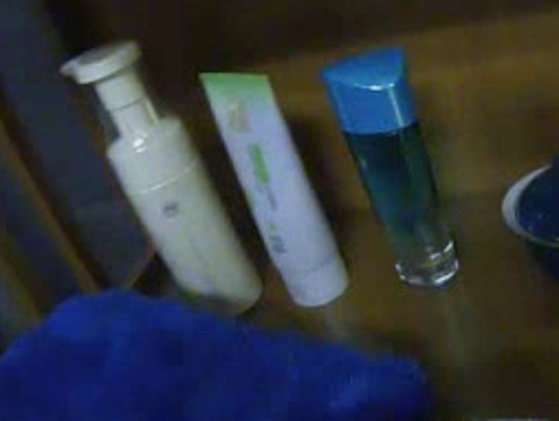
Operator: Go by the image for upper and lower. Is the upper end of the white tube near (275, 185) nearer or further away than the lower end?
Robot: nearer
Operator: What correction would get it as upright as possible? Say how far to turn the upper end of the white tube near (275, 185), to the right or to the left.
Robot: turn it to the left by 4 degrees
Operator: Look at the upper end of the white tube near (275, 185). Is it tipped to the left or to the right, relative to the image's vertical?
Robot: to the left
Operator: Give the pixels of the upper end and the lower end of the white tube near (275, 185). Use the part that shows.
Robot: (229, 66) and (325, 302)
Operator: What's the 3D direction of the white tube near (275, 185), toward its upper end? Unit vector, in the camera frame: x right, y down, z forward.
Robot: [-0.33, -0.86, -0.38]
